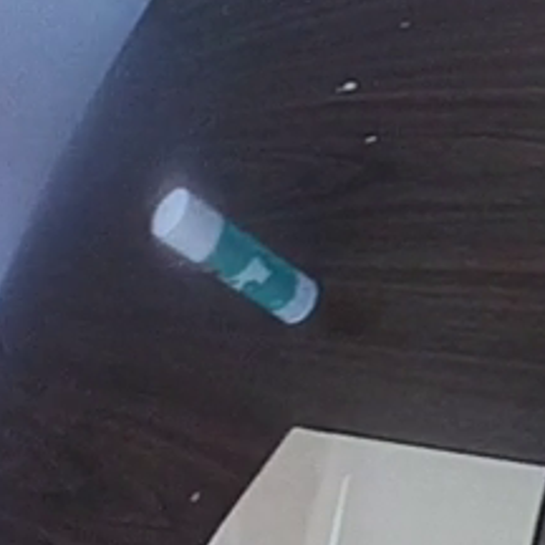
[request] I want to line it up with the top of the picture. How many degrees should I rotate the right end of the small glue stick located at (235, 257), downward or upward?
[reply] Turn it upward by 34 degrees
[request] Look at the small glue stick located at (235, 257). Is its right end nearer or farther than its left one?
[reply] Farther
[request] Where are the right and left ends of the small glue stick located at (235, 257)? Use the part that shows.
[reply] (313, 309) and (158, 204)
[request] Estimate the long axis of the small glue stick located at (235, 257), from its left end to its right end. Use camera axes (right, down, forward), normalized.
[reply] (0.69, 0.45, 0.57)
